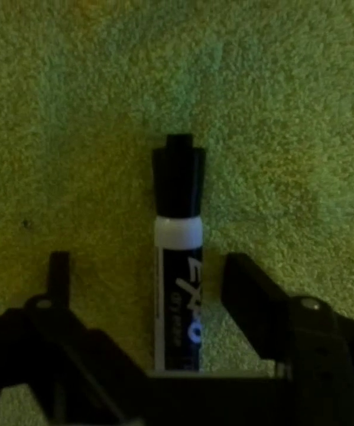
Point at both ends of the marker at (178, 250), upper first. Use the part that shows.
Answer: (177, 134) and (179, 372)
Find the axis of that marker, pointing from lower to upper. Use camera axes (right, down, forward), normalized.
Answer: x=-0.01, y=-0.99, z=-0.15
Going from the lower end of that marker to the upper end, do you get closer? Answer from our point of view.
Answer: yes
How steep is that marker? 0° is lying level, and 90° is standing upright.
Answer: 4 deg
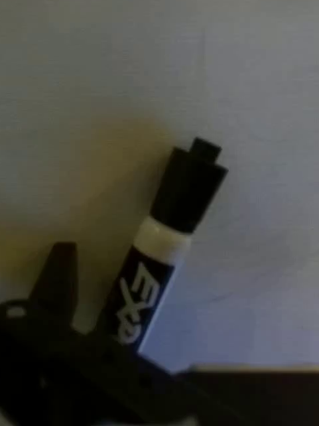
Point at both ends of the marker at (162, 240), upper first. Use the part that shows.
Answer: (207, 141) and (116, 341)
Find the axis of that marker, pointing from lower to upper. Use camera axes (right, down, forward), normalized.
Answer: x=0.40, y=-0.90, z=-0.16
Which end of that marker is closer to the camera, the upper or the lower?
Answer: upper
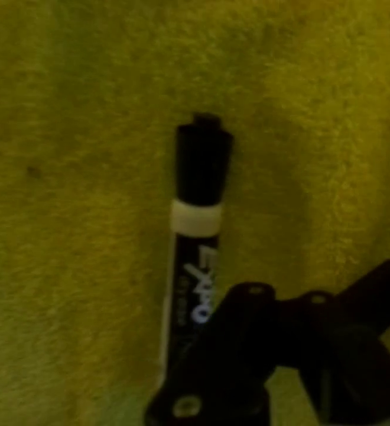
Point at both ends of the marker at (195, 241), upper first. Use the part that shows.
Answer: (208, 114) and (180, 374)
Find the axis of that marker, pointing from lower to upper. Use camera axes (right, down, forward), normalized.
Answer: x=0.10, y=-0.97, z=-0.24
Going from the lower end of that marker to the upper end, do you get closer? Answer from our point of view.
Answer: yes
